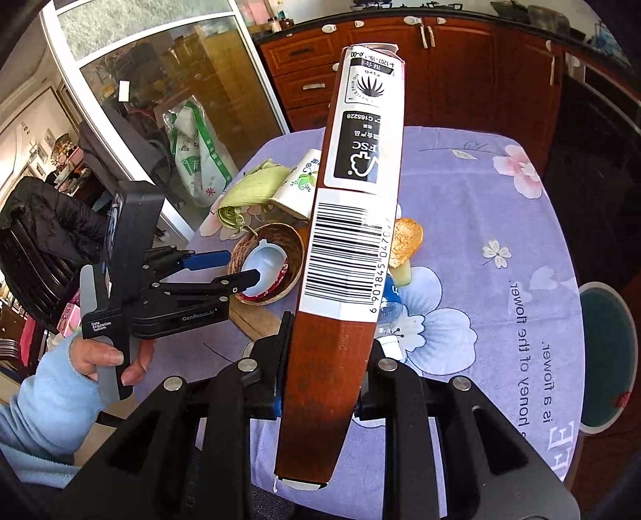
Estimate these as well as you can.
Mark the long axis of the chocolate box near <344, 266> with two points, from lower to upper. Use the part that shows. <298, 487> and <372, 42>
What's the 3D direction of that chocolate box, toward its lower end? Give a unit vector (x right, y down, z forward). [-0.16, 0.99, 0.05]
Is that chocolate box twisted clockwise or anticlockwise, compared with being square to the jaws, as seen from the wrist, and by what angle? Clockwise by 9°.
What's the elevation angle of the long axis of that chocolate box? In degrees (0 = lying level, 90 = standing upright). 34°.
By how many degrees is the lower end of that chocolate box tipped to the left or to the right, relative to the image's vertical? Left by 9°.
